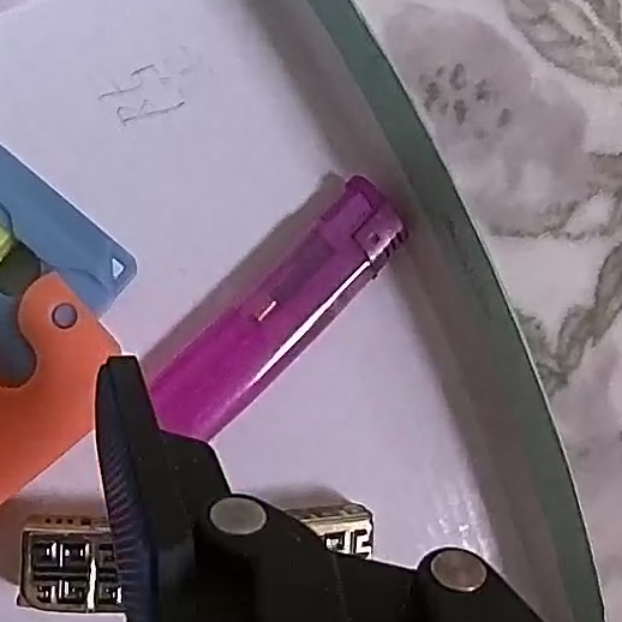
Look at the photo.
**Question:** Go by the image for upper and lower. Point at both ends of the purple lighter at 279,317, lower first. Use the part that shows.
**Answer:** 162,427 and 389,200

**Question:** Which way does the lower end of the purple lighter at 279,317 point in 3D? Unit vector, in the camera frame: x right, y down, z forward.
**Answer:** x=-0.68, y=0.69, z=-0.25

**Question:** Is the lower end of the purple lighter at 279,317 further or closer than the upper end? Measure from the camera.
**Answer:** closer

